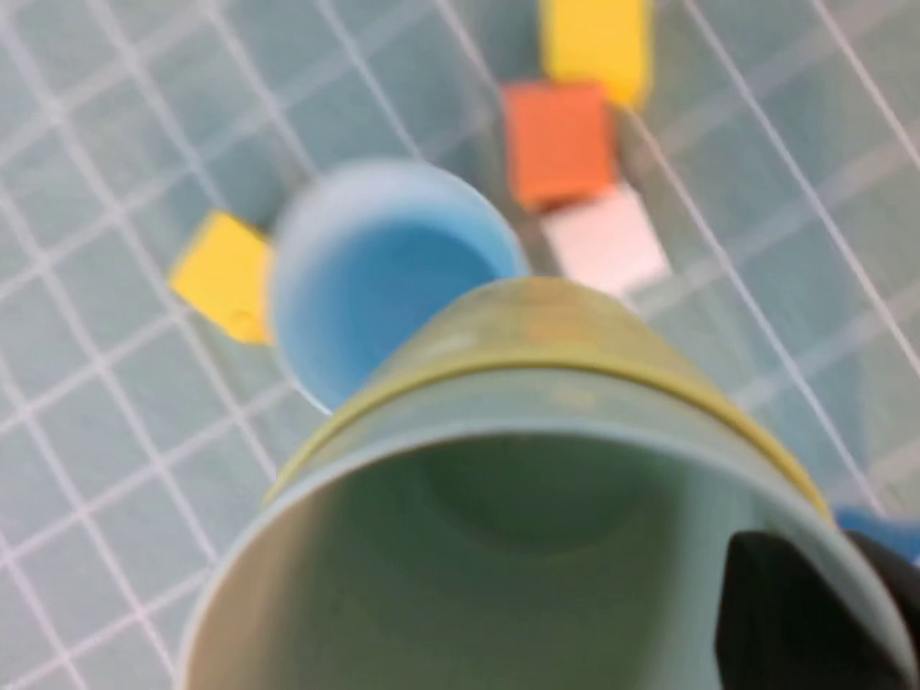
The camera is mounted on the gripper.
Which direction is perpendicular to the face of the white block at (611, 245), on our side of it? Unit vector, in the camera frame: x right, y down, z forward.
(-0.06, 0.05, -1.00)

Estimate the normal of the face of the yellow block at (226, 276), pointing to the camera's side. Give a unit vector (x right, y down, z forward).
(0.00, 0.04, -1.00)

